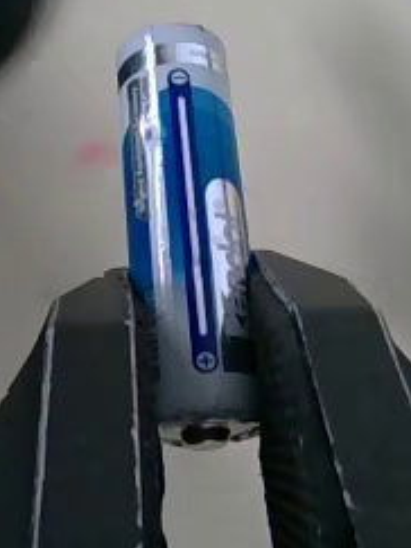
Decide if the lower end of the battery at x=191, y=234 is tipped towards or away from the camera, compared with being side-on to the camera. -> Towards
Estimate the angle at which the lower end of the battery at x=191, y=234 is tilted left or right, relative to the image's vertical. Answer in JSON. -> {"direction": "right", "degrees": 6}
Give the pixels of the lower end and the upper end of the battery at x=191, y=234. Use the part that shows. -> x=211, y=445 and x=169, y=24
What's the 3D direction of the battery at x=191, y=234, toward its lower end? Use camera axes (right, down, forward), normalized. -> x=0.09, y=0.90, z=-0.44
